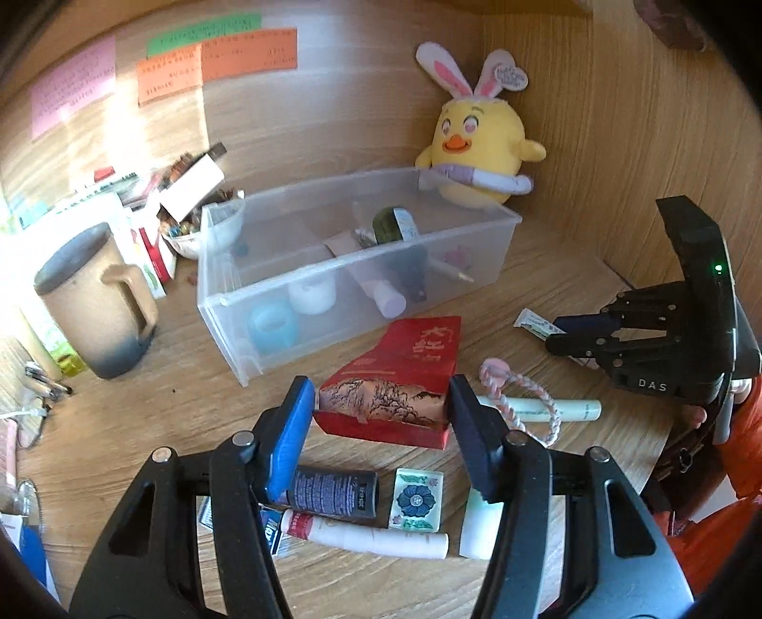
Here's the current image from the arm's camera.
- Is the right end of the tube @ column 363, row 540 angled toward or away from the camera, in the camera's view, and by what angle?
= 2° toward
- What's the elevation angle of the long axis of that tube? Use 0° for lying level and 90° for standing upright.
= 0°
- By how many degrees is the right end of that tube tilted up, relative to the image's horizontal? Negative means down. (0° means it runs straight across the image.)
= -9
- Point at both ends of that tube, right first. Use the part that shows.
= column 448, row 547 and column 281, row 520
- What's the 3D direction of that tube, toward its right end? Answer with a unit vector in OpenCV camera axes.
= x=0.99, y=0.11, z=-0.10
